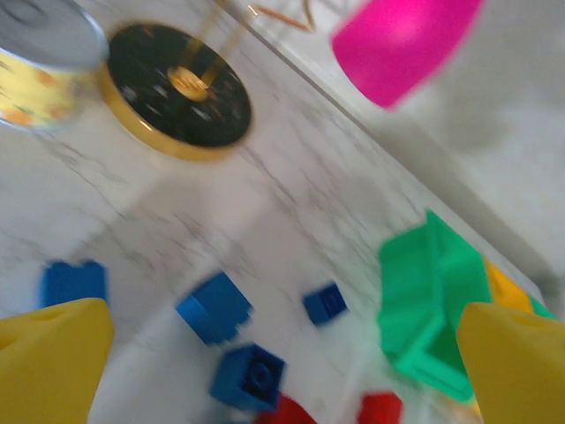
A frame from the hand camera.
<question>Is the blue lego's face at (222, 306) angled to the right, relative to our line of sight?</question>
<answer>yes</answer>
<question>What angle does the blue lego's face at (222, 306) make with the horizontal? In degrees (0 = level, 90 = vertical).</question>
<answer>1 degree</answer>
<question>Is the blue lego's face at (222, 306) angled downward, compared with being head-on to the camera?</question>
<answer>no</answer>
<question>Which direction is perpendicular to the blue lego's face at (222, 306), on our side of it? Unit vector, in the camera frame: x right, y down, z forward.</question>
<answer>[0.61, -0.42, -0.67]</answer>
